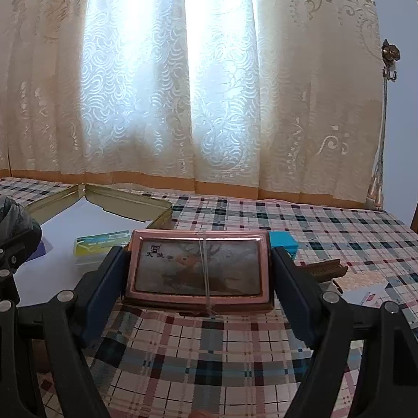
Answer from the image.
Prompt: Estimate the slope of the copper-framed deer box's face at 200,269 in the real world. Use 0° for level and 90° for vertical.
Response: 35 degrees

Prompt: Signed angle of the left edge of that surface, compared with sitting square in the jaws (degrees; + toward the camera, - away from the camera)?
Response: -5

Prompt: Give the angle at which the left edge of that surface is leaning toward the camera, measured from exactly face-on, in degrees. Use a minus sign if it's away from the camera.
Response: -4

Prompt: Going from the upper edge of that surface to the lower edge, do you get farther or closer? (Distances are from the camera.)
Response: closer

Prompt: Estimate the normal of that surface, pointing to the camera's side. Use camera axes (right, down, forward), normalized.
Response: (-0.04, -0.53, -0.85)

